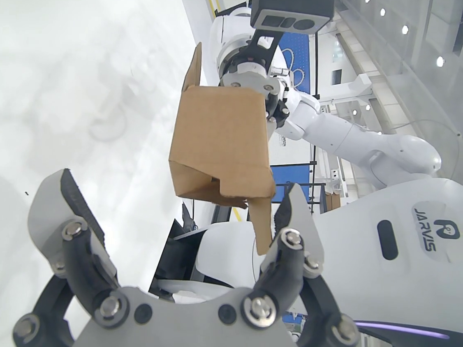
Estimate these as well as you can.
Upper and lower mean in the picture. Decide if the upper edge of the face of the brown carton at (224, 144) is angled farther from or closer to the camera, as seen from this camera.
Farther from the camera.
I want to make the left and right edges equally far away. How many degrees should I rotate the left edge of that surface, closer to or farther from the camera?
Turn it 9° farther from the camera.
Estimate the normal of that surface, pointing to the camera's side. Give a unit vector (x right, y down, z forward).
x=0.16, y=-0.48, z=-0.86
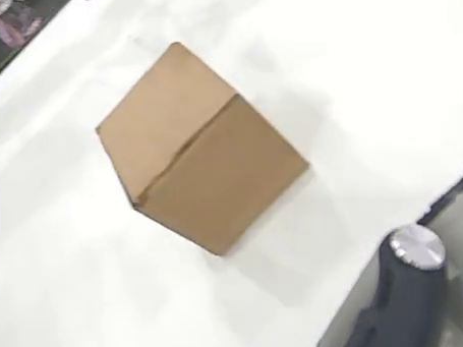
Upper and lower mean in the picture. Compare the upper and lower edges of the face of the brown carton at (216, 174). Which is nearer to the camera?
The upper edge.
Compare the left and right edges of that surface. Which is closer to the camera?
The left edge.
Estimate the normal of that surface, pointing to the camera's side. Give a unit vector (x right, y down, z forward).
x=0.45, y=0.53, z=-0.72
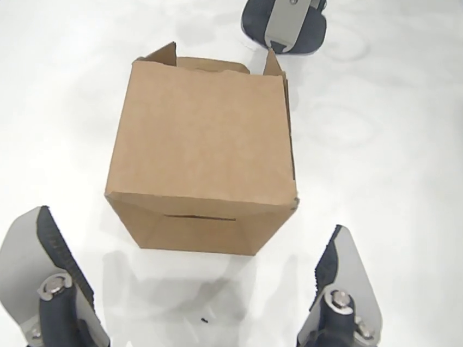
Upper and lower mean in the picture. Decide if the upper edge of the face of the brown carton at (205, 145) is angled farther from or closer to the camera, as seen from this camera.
Farther from the camera.
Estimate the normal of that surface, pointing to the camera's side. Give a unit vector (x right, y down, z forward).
x=0.17, y=-0.52, z=-0.84
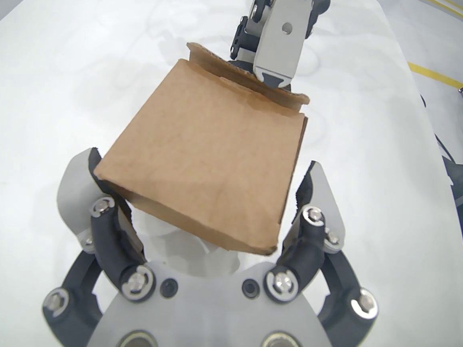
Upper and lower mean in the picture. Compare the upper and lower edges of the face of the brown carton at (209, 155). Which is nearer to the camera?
The lower edge.
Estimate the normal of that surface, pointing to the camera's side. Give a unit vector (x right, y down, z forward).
x=0.25, y=-0.35, z=-0.90
